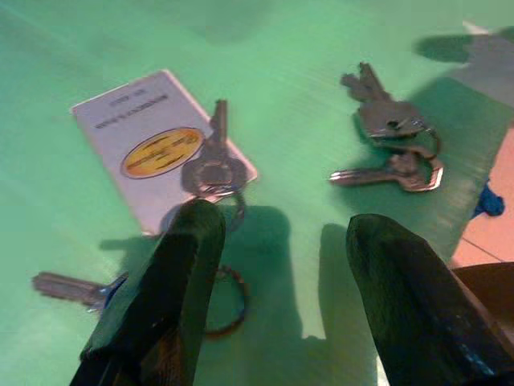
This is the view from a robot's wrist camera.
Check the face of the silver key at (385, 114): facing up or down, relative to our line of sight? Up
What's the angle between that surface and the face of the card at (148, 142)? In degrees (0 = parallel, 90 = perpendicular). 5°
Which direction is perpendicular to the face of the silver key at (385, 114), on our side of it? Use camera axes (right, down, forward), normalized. (-0.04, -0.57, -0.82)
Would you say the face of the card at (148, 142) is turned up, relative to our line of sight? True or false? True
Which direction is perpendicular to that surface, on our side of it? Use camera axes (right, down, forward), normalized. (-0.02, -0.51, -0.86)
